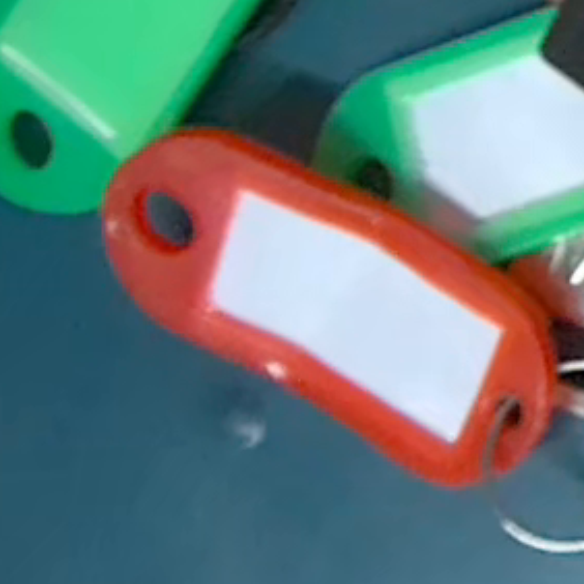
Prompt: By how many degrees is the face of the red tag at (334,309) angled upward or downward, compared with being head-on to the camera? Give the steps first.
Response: Normal (right, down, forward): x=-0.63, y=0.19, z=-0.75
Result: 15° downward

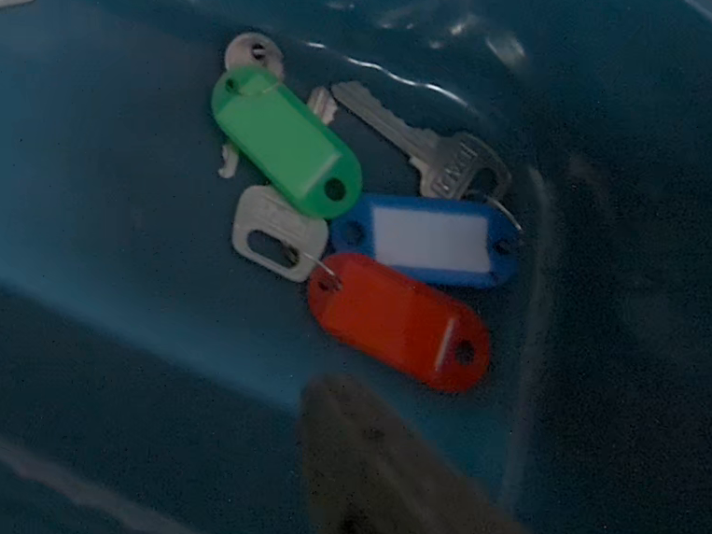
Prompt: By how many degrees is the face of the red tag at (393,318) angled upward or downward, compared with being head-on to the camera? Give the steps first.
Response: Normal (right, down, forward): x=0.30, y=0.08, z=-0.95
Result: 8° downward

